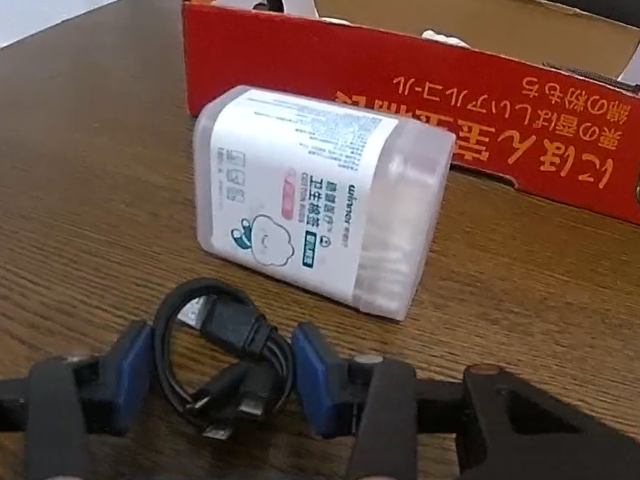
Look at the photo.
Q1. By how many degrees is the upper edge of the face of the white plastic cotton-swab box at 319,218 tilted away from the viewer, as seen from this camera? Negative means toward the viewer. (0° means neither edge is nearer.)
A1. -33

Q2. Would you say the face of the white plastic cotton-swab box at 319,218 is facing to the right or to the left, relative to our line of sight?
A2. to the left

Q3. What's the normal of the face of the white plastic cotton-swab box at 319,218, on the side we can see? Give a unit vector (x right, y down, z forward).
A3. x=-0.34, y=0.54, z=-0.77

